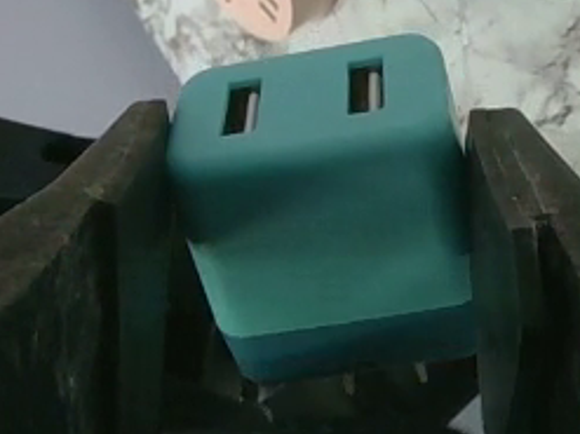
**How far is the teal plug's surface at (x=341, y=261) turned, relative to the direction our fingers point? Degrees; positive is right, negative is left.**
1

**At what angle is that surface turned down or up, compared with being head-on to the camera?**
43 degrees down.

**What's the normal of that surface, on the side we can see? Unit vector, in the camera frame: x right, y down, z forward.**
[-0.05, 0.66, -0.75]

